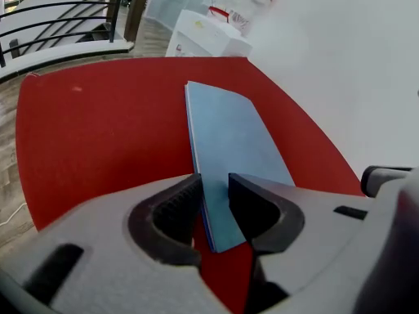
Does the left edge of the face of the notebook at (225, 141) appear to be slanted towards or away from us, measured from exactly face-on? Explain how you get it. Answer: Normal (right, down, forward): (0.41, -0.41, -0.81)
Result: towards us
